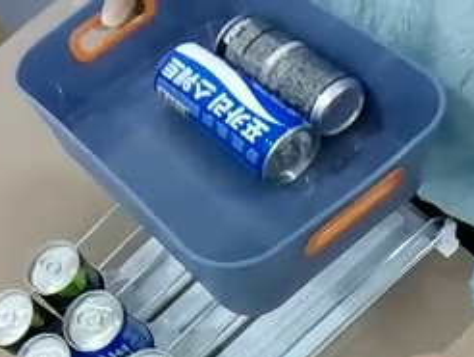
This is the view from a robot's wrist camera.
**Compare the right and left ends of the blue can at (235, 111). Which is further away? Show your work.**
Ends: right (305, 167); left (164, 57)
Axis, left to right (right, down, forward): x=0.65, y=0.58, z=-0.49
Result: the left end

